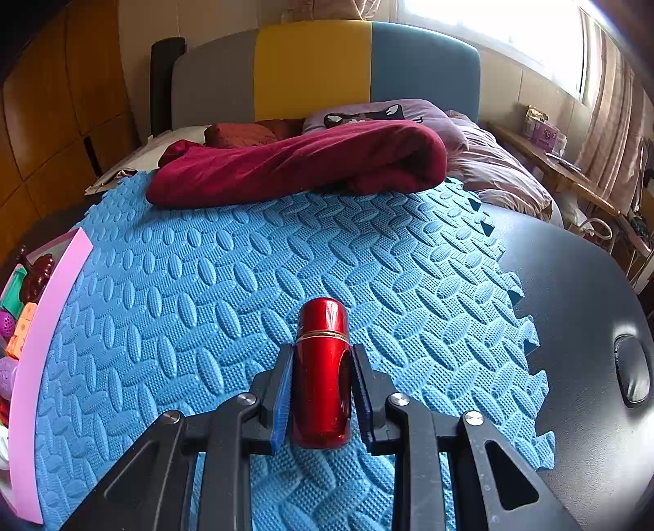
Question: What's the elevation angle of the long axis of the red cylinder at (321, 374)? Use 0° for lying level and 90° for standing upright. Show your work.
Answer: Ends: upper (322, 297); lower (320, 449)
Axis, lower to upper (right, down, forward): [0.00, -0.78, 0.63]
Up: [0.02, -0.70, -0.71]
Result: 5 deg

